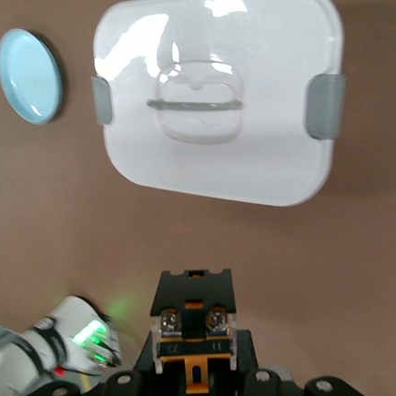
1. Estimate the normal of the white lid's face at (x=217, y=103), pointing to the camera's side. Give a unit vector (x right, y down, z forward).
[-0.51, 0.30, -0.81]
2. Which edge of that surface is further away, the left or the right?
left
